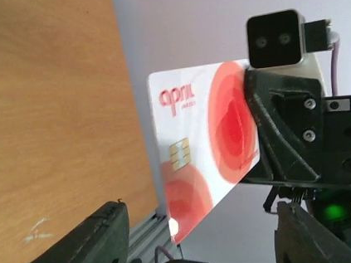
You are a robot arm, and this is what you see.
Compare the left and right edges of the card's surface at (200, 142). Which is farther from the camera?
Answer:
Right.
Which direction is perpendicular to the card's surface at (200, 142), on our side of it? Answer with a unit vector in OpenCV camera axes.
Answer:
(0.83, -0.04, -0.55)
